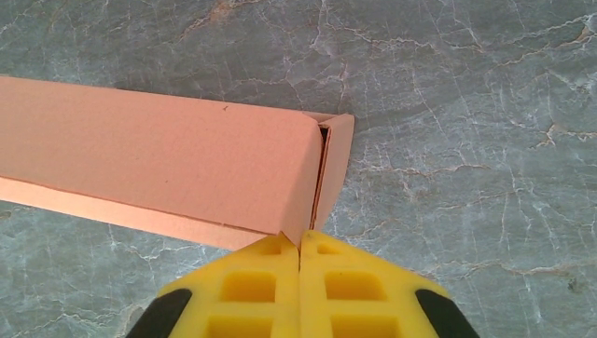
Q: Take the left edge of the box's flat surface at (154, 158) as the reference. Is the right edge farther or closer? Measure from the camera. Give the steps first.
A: Normal (right, down, forward): (-0.11, -0.54, -0.84)
Result: closer
